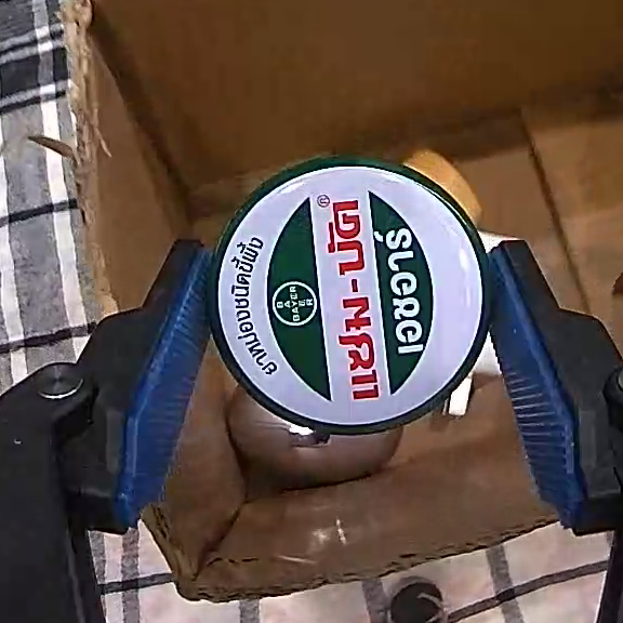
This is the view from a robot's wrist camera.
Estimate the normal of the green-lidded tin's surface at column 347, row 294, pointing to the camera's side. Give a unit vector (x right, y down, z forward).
[-0.03, 0.08, -1.00]

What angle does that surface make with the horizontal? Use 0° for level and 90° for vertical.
14°.

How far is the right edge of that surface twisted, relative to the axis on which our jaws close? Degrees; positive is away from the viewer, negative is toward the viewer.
0

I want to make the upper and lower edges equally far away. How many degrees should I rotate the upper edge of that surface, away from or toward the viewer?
Turn it 3° away from the viewer.

